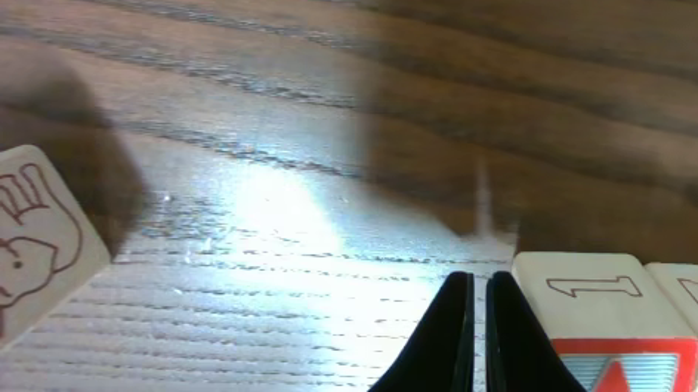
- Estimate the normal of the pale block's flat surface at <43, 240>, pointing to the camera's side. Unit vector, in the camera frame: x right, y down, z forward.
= [0.90, -0.33, -0.27]
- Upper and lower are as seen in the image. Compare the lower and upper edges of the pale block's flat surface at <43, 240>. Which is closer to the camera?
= lower
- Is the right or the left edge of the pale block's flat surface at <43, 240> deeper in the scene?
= right
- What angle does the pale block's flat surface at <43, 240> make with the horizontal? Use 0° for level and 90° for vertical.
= 89°
